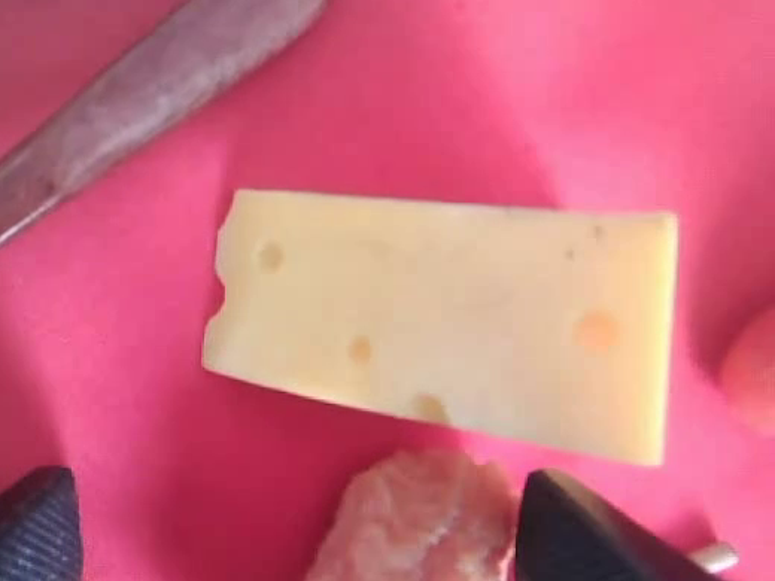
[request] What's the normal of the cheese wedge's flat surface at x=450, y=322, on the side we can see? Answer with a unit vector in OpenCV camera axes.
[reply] [-0.40, -0.10, -0.91]
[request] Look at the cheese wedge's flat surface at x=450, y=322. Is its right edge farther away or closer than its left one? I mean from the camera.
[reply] Closer
